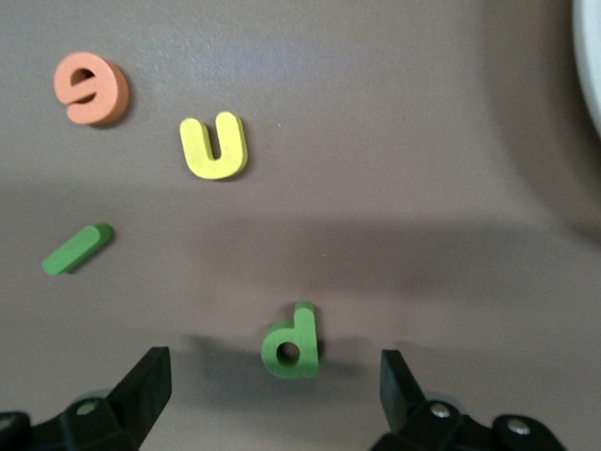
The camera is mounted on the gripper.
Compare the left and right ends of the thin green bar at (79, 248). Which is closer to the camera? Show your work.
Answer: Ends: right (109, 225); left (46, 272)
Axis, left to right (right, down, forward): x=0.82, y=-0.57, z=-0.11
Result: right
